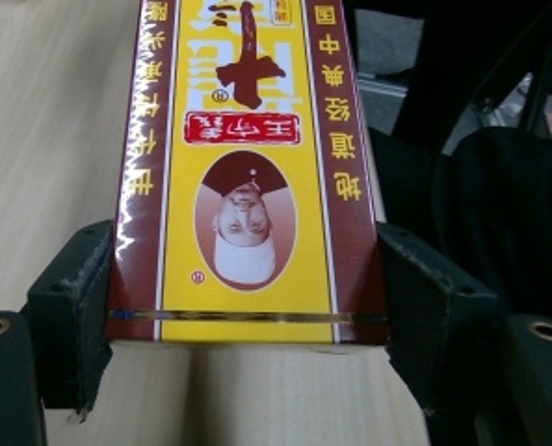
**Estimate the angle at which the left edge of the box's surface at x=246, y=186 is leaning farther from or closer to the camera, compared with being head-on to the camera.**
Closer to the camera by 6 degrees

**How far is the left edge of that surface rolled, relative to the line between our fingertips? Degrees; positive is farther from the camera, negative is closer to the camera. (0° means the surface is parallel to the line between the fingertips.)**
0

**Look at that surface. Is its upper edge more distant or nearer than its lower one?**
More distant

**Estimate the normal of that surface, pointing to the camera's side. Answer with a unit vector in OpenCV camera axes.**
[0.16, -0.37, -0.91]

